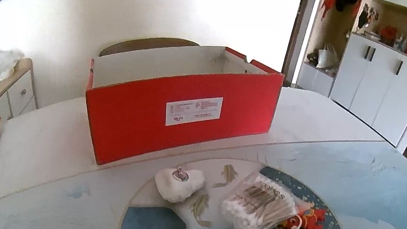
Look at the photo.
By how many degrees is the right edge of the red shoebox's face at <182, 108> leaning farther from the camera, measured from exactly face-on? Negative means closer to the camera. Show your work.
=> Normal (right, down, forward): [0.36, 0.47, -0.81]
Result: 19
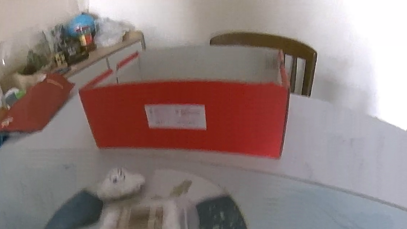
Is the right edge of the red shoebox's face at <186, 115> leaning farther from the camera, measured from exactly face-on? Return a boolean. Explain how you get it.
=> Normal (right, down, forward): [-0.21, 0.50, -0.84]
Result: false
